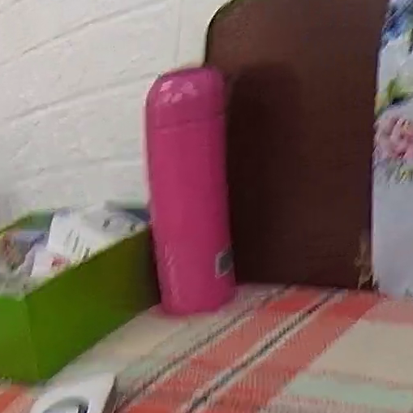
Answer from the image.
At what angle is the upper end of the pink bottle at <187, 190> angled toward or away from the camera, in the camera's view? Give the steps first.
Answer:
Ends: upper <191, 67>; lower <196, 314>
Axis, lower to upper (right, down, forward): x=-0.10, y=-0.97, z=-0.21
Result: Toward by 11°
